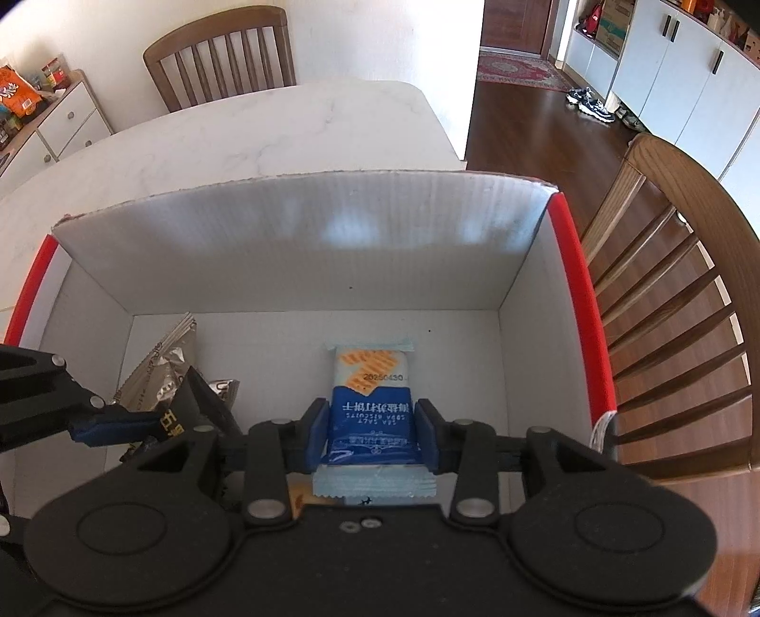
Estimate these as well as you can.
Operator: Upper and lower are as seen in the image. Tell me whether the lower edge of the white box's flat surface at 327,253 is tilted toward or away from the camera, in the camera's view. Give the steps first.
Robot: Normal (right, down, forward): [-0.01, 0.86, -0.51]
Result: Away
